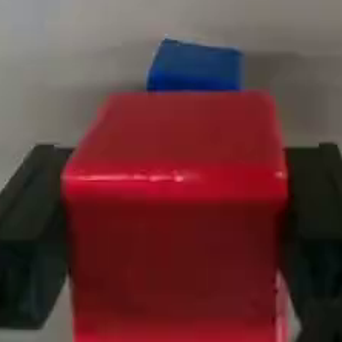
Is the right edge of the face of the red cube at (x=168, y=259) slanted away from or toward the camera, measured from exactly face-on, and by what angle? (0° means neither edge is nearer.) toward the camera by 6°
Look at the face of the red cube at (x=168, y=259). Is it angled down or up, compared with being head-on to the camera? down
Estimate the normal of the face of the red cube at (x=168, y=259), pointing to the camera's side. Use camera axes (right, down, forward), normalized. (-0.09, 0.47, -0.88)
